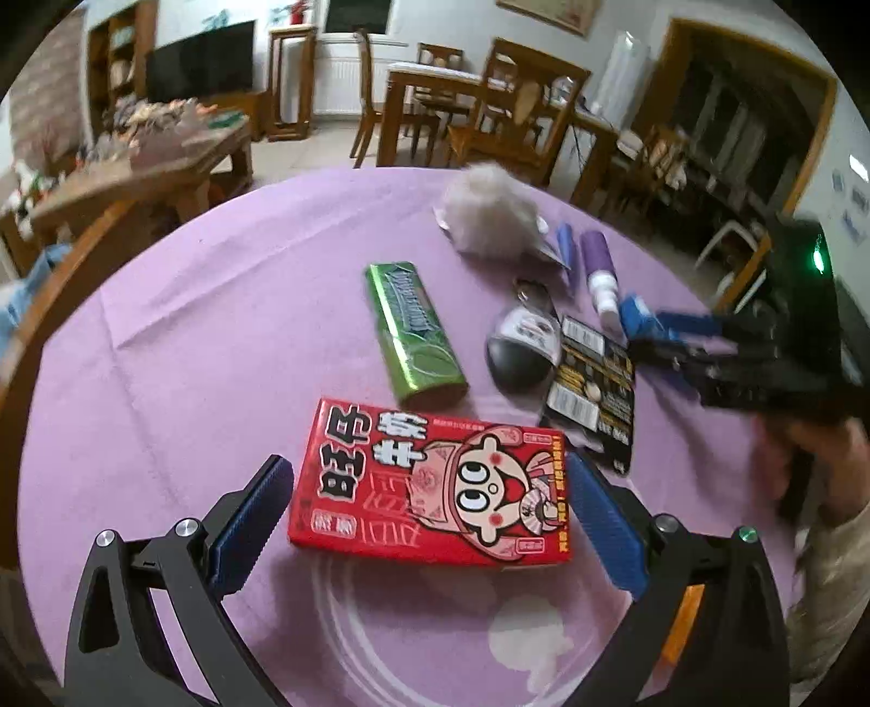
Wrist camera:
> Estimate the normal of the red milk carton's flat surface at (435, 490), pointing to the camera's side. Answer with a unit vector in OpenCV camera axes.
(0.13, -0.54, -0.83)
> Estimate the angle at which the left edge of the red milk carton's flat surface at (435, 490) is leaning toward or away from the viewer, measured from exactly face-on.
8 degrees toward the viewer
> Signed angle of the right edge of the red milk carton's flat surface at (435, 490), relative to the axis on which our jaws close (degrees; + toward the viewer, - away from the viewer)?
-5
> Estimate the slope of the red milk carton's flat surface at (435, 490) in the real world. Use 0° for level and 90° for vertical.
6 degrees
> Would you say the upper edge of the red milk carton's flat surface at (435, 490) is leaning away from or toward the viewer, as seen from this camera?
away from the viewer
